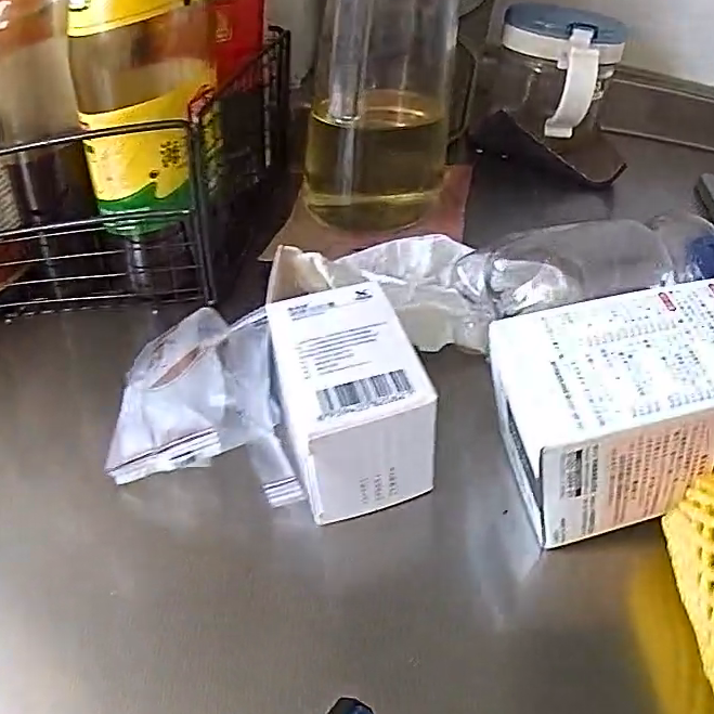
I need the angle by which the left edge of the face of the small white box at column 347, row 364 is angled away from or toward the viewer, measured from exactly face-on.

Away by 6°.

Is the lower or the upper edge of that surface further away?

Upper.

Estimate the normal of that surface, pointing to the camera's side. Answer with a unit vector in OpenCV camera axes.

(-0.05, -0.75, -0.66)

